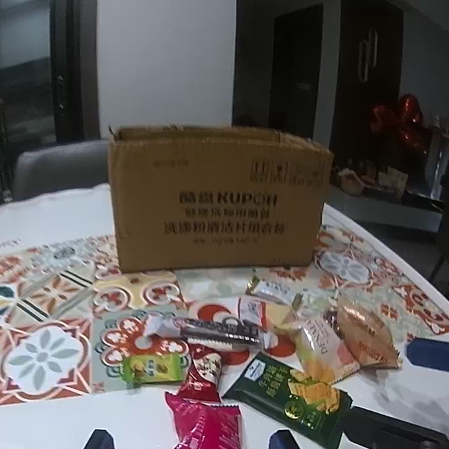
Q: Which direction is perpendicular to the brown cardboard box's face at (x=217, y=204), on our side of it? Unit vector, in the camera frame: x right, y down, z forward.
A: (0.21, 0.42, -0.88)
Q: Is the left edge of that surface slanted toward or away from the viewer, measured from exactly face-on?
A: toward the viewer
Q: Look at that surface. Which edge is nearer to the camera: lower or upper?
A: the upper edge
